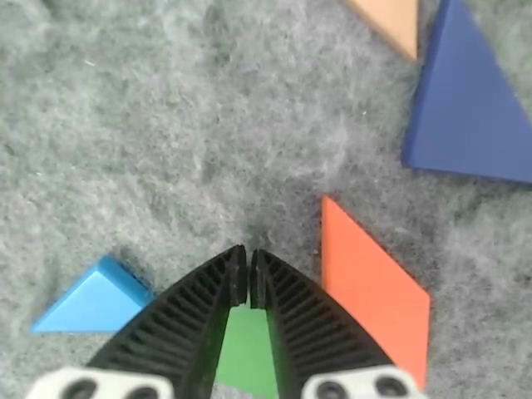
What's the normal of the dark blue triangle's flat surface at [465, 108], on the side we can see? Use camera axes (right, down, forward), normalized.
x=-0.02, y=0.27, z=-0.96

